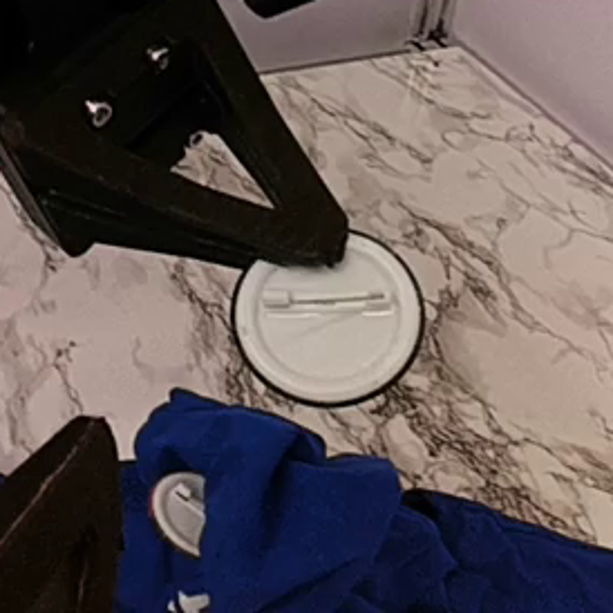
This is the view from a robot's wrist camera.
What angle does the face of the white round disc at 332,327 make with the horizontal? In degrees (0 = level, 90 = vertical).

25 degrees

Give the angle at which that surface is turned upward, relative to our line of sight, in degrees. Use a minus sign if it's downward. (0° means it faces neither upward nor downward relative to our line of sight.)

18

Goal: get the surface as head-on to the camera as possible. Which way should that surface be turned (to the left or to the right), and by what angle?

Turn it 2 degrees left

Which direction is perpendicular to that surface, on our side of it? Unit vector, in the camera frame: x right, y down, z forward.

[0.00, -0.33, -0.95]

